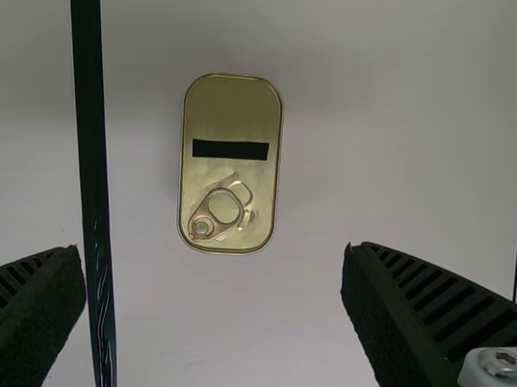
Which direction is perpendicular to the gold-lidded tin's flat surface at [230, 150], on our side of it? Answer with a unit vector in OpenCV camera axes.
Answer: x=0.09, y=0.04, z=-0.99
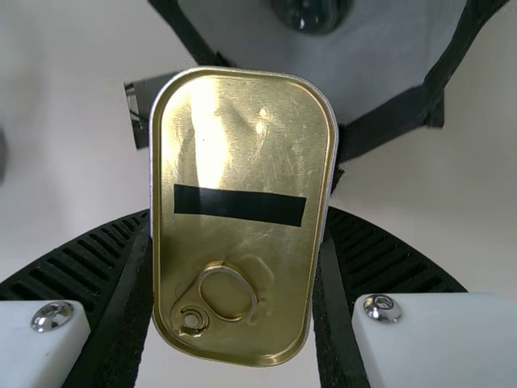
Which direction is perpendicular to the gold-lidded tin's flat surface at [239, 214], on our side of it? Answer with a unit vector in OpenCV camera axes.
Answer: x=-0.07, y=0.16, z=-0.98
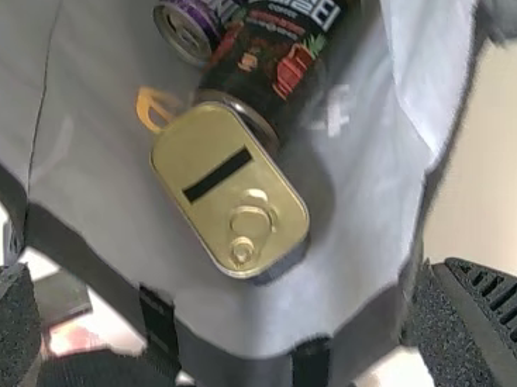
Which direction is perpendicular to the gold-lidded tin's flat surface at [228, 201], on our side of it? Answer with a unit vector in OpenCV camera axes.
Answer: x=-0.13, y=-0.34, z=-0.93
